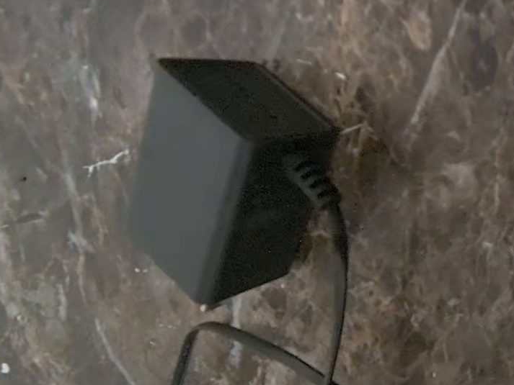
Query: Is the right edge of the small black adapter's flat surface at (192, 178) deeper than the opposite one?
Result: no
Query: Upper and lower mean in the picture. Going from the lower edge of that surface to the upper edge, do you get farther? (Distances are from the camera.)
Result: no
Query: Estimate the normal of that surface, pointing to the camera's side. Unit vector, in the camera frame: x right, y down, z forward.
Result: [-0.77, 0.22, -0.60]
